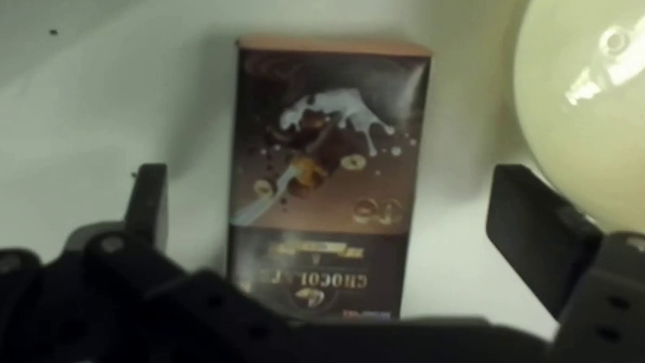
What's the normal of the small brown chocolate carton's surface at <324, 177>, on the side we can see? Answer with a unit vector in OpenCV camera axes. x=0.14, y=0.33, z=-0.93
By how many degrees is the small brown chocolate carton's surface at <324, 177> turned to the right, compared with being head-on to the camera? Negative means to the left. 9
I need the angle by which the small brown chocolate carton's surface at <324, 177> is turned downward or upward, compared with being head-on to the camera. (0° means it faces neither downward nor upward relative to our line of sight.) down by 19°
